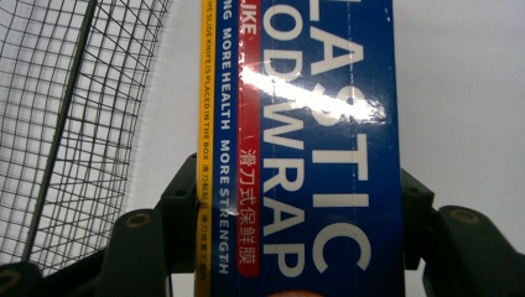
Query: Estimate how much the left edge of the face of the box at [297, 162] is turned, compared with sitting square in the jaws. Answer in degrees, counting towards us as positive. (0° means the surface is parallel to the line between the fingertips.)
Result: -2
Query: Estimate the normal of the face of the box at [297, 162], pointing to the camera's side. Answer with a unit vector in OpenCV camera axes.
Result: x=-0.03, y=-0.09, z=-1.00
